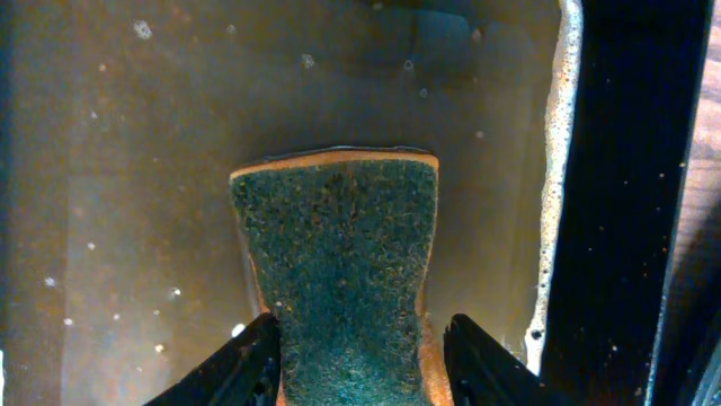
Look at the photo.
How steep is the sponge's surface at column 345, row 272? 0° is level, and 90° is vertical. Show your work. Normal (right, down, forward): x=0.05, y=0.06, z=-1.00
Up: x=0.08, y=0.10, z=-0.99
Result: 2°
